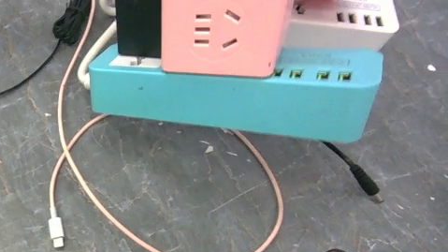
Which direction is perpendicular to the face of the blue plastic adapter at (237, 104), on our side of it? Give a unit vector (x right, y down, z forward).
x=-0.14, y=0.42, z=-0.90
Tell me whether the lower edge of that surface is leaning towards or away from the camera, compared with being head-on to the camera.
away
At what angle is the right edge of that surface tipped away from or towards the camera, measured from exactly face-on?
towards by 7 degrees
